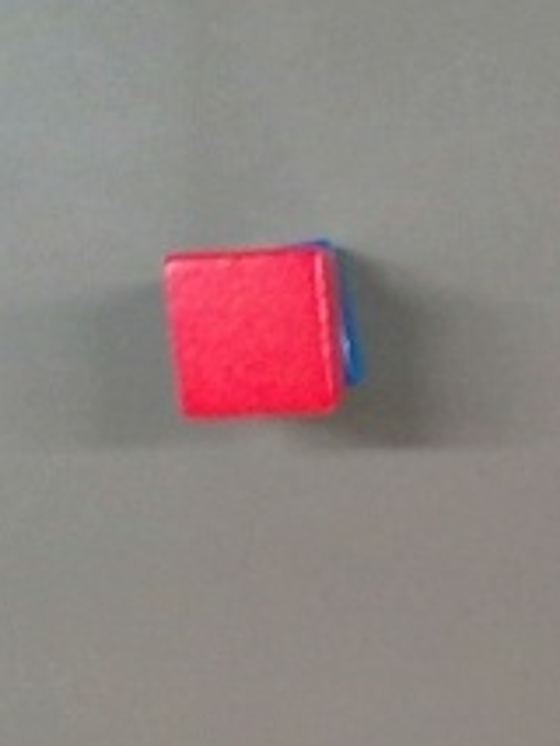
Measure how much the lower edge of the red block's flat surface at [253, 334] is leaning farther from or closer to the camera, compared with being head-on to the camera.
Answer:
1° farther from the camera.
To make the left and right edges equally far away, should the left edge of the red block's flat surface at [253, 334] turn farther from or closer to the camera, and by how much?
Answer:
Turn it 7° closer to the camera.
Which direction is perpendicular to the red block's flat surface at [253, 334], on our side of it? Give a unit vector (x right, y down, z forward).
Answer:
[-0.11, 0.03, -0.99]
